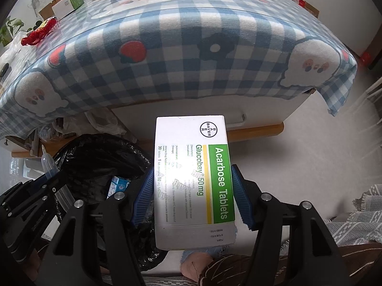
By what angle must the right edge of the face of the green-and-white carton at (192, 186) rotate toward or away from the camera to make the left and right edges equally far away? 0 degrees.
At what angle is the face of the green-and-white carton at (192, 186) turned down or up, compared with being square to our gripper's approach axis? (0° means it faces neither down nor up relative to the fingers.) 41 degrees up.
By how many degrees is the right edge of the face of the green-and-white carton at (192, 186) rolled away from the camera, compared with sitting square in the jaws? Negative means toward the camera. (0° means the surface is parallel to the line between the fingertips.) 1
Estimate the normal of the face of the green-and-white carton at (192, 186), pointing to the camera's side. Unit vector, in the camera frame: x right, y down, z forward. x=0.00, y=-0.37, z=-0.93
